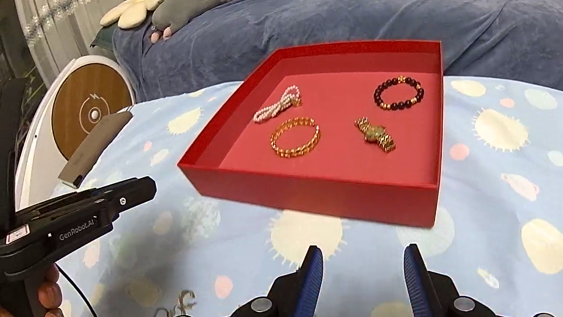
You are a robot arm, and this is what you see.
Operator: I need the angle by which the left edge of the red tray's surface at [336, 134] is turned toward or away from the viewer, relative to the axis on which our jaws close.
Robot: 8° away from the viewer
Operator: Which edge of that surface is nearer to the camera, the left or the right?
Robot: the right edge
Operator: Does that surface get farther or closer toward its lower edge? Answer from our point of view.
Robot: closer
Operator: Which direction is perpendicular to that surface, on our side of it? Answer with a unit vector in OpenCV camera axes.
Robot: x=-0.34, y=-0.68, z=-0.65
